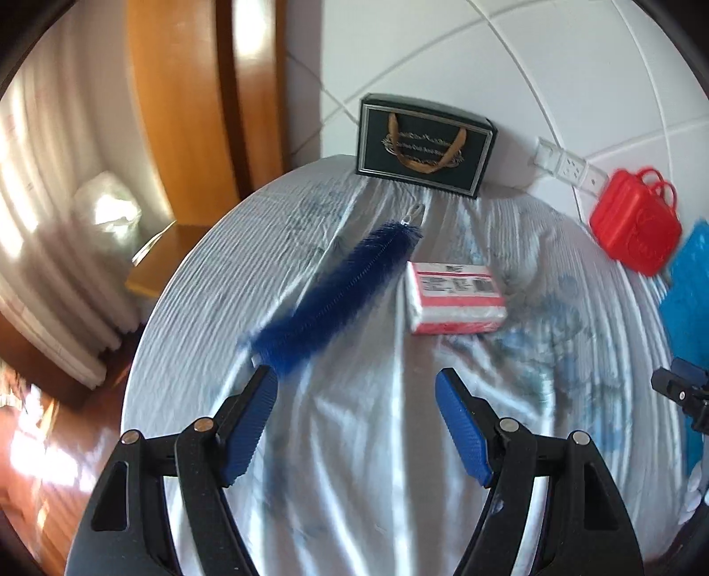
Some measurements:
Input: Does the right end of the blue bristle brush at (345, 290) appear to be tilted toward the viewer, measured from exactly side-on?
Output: No.
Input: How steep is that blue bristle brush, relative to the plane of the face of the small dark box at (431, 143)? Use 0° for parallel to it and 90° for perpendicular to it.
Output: 66 degrees.
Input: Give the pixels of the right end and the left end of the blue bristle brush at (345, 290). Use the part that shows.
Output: (428, 211) and (262, 369)
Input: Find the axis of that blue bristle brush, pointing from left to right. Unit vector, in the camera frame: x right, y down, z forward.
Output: x=0.62, y=-0.60, z=0.50
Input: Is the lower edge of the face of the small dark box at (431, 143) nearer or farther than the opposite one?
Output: Farther.
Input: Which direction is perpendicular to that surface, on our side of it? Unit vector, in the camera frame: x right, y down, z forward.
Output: x=-0.24, y=0.74, z=-0.62
